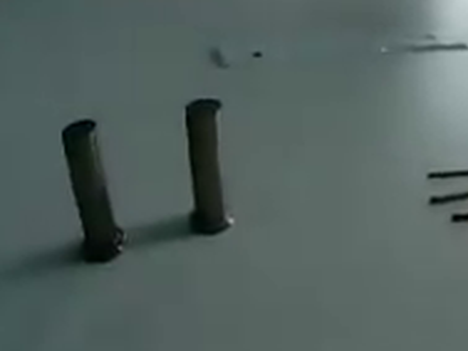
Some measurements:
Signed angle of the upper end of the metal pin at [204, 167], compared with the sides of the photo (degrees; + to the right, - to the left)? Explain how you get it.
Ends: upper [200, 99]; lower [213, 234]
Result: -5
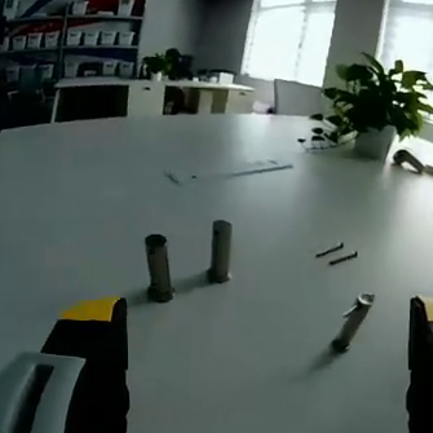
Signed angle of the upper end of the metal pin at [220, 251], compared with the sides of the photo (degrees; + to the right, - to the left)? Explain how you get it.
Ends: upper [223, 220]; lower [218, 282]
Result: 4
